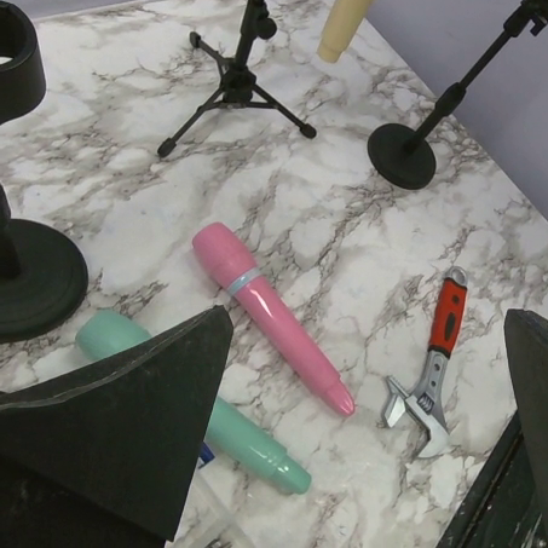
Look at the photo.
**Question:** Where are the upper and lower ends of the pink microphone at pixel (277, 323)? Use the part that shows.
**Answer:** (202, 229) and (351, 414)

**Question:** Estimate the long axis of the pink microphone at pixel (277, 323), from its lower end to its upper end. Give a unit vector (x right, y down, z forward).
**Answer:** (-0.61, -0.79, 0.09)

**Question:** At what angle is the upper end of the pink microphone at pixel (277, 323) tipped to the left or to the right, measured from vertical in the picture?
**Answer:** 39 degrees left

